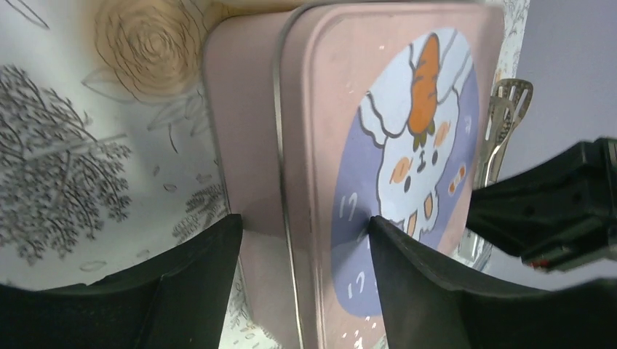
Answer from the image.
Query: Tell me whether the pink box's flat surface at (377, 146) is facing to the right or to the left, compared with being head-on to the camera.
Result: Right
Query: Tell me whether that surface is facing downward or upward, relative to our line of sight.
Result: Down
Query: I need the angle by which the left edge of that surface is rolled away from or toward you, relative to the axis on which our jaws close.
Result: Toward by 45 degrees
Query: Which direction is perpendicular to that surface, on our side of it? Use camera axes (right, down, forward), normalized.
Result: x=0.71, y=0.26, z=-0.66
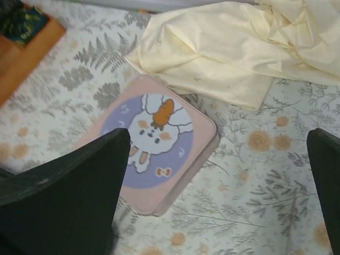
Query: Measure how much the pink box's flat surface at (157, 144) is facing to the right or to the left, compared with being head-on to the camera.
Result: Left by 18 degrees
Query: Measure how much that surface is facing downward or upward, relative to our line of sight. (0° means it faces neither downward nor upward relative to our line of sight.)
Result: Up by 16 degrees
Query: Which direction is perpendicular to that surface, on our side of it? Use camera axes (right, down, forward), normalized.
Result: x=-0.26, y=-0.32, z=-0.91
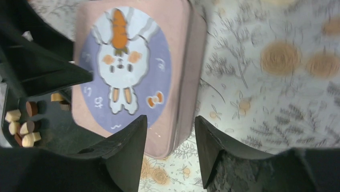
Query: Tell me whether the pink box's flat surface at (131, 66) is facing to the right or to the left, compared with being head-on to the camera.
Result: Left
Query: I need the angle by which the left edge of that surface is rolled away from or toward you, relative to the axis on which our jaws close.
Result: Away by 29 degrees
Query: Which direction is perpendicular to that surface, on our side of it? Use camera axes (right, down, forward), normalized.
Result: x=-0.51, y=0.08, z=-0.86
